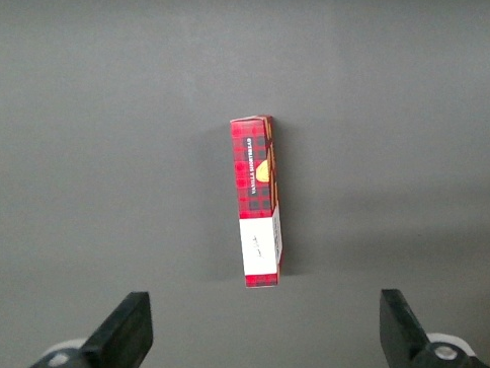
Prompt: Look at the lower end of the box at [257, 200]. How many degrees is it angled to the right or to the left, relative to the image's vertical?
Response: To the right by 5 degrees

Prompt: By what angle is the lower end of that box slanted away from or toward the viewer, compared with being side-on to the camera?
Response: Away from the viewer by 16 degrees

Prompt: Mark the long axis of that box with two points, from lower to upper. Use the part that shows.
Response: [264, 286] and [251, 116]

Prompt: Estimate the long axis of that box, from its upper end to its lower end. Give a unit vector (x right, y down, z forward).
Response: [0.08, 0.97, 0.22]

